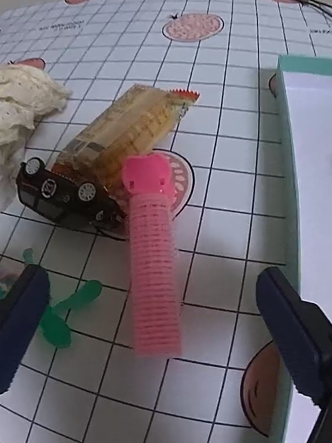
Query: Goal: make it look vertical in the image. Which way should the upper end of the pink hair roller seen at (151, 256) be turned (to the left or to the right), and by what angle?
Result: turn it 3° right
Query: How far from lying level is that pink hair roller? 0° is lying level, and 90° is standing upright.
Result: 3°
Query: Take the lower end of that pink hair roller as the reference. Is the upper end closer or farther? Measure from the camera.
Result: farther
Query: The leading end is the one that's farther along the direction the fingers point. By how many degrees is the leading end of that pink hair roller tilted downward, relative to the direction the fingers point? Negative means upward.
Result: -42
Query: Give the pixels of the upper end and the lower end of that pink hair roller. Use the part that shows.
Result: (146, 152) and (157, 358)
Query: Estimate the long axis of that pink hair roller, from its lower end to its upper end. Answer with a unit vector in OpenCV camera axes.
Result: x=-0.07, y=-0.90, z=0.43
